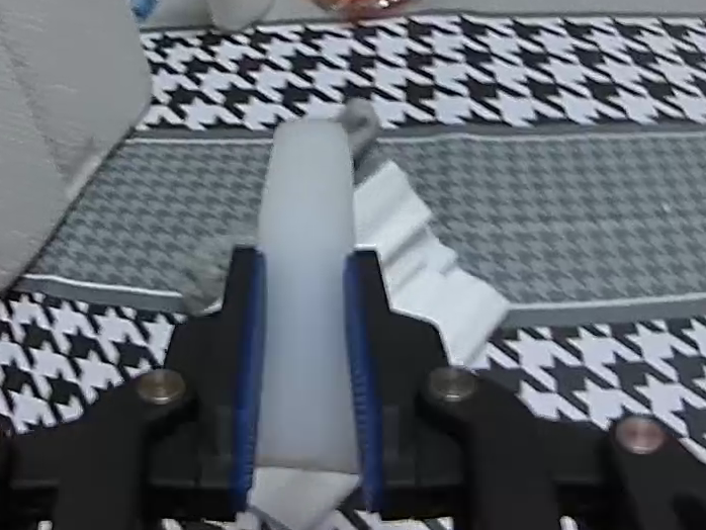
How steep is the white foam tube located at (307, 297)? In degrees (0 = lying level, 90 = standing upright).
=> 5°
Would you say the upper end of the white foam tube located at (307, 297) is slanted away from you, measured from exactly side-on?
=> Yes
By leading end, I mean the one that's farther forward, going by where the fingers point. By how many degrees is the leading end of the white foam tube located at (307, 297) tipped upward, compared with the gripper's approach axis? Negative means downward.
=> 16
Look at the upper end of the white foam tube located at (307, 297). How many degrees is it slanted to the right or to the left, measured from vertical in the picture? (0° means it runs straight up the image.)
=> 0°
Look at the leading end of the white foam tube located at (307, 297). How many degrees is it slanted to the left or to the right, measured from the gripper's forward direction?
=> 0°
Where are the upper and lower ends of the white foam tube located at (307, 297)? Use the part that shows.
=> (307, 119) and (307, 473)
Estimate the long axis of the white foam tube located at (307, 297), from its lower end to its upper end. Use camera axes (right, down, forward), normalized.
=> (-0.06, -0.71, 0.70)
